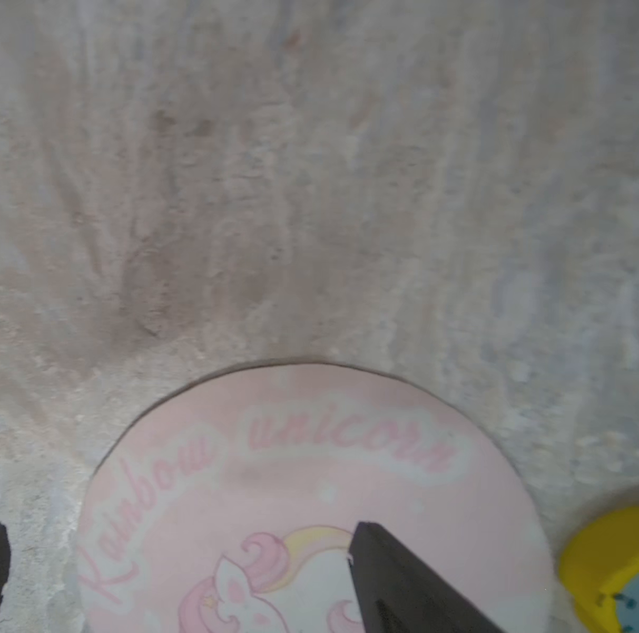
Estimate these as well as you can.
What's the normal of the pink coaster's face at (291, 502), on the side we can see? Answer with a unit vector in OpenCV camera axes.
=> x=0.21, y=0.17, z=-0.96
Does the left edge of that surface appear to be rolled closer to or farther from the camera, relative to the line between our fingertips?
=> farther
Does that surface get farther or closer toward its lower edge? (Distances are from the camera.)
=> farther
